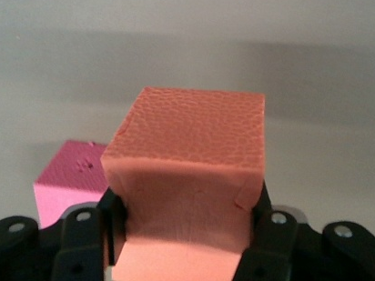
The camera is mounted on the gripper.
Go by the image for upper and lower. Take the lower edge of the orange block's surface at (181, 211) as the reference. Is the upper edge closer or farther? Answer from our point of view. closer
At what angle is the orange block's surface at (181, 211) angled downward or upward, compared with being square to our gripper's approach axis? 20° down
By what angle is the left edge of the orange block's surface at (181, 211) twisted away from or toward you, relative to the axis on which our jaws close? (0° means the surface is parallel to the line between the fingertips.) 5° away
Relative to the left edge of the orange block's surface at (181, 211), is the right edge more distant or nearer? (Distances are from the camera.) nearer
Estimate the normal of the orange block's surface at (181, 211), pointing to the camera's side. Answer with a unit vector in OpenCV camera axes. [-0.15, 0.59, -0.79]
